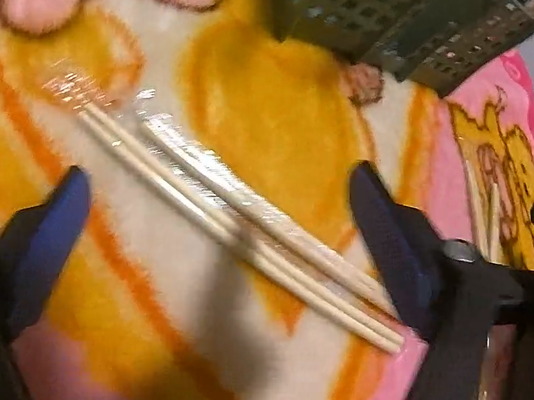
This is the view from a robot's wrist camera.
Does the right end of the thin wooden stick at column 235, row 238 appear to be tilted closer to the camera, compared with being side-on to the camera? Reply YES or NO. NO
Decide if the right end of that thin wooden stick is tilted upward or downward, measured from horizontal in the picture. downward
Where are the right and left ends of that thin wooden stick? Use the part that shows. column 400, row 348 and column 81, row 107
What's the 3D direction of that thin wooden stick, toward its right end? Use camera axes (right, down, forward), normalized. x=0.75, y=0.61, z=0.27
